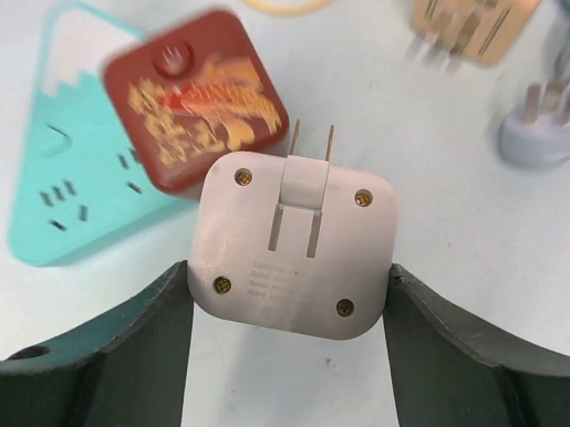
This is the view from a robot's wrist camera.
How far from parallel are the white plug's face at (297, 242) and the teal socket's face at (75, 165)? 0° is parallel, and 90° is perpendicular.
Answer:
6 degrees
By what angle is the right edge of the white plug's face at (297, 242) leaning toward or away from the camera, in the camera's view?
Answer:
0 degrees
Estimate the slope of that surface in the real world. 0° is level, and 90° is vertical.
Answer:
5 degrees
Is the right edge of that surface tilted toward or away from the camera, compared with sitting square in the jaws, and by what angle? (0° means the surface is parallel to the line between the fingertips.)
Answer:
0 degrees
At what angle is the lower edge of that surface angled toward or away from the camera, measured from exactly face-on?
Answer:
toward by 6 degrees
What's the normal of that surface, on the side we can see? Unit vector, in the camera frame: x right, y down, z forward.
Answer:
(-0.04, -0.17, -0.98)
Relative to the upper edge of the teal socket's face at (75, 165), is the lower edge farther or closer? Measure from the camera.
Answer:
closer
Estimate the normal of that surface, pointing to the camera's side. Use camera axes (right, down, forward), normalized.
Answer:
(-0.01, -0.07, -1.00)
